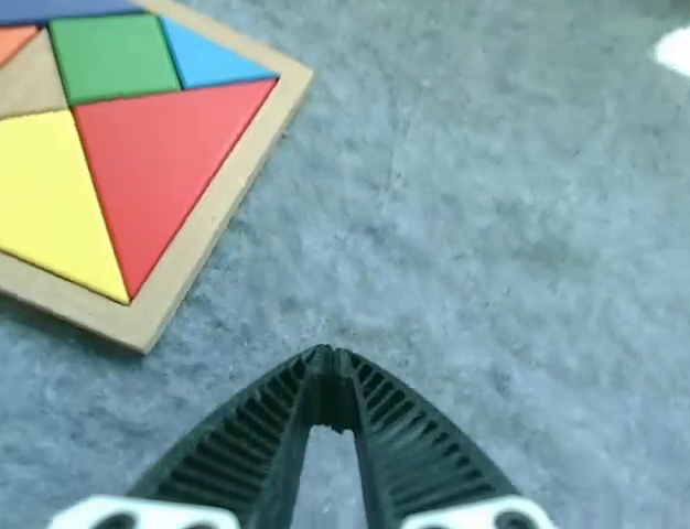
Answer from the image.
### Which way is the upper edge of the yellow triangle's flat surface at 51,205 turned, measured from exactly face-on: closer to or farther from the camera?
farther

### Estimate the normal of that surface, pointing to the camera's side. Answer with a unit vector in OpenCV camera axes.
[0.22, -0.34, -0.91]

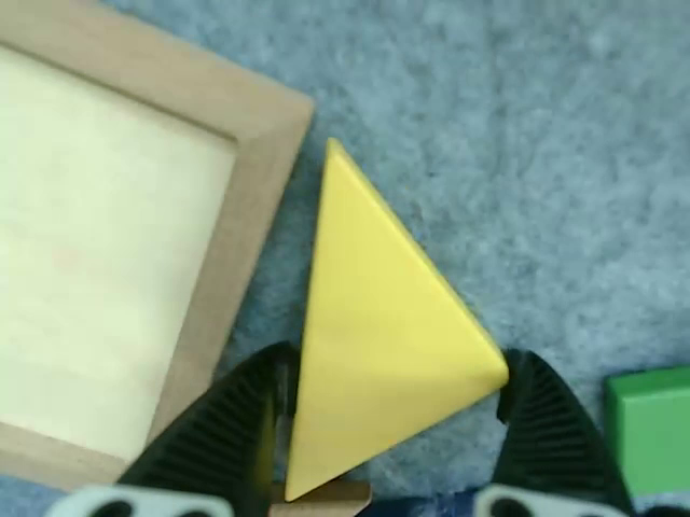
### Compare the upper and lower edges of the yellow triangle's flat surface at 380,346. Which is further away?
lower

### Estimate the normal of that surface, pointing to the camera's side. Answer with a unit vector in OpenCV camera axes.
[-0.01, 0.43, -0.90]

